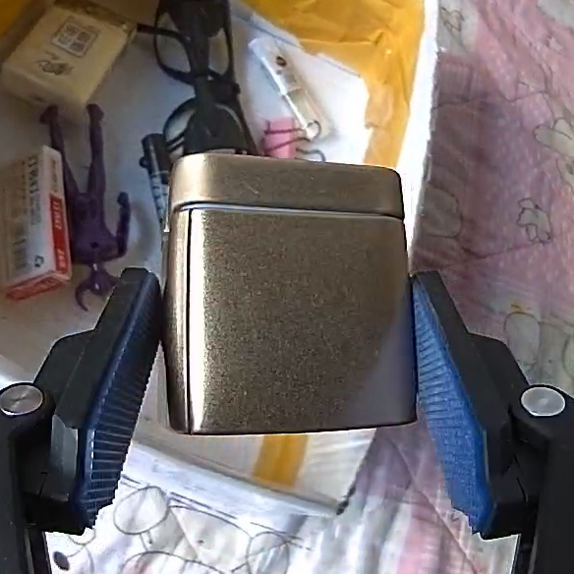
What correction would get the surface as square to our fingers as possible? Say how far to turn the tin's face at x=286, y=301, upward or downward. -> turn it 37 degrees down
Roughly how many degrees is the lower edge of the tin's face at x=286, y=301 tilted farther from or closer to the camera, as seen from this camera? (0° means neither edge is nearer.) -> 4 degrees closer
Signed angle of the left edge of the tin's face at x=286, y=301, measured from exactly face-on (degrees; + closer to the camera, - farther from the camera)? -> 10
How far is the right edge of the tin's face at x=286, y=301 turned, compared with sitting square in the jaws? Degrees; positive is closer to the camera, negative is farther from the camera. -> -8
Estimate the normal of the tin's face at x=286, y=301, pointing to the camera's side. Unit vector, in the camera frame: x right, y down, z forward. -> (0.17, -0.09, -0.98)
